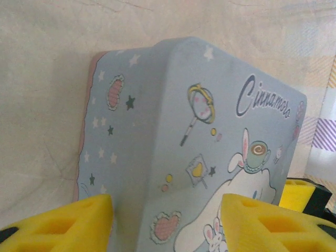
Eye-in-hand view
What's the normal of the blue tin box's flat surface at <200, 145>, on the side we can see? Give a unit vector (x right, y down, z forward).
x=0.66, y=0.22, z=-0.72
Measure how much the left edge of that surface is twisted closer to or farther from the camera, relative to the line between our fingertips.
Closer by 40°.
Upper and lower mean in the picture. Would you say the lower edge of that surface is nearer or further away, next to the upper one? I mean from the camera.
Further away.
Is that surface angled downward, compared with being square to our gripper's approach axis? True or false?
False.
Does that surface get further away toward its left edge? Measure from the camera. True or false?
False.
